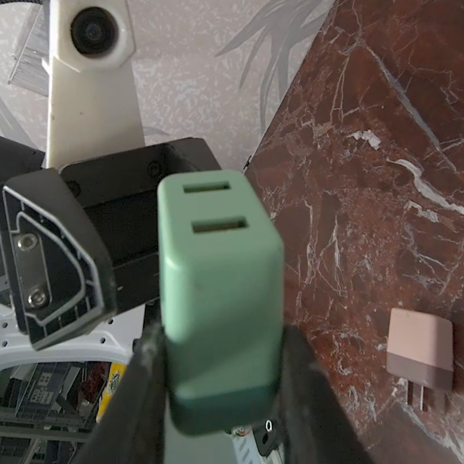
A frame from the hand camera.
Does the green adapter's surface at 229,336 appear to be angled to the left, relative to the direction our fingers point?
No
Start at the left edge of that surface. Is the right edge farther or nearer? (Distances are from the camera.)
Farther
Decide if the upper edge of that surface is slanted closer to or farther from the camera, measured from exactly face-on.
Closer to the camera
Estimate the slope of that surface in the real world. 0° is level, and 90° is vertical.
81 degrees
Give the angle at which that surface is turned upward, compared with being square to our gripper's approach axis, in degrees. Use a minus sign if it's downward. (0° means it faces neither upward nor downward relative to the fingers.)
14
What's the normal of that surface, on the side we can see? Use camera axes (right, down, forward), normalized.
x=0.18, y=0.45, z=-0.87
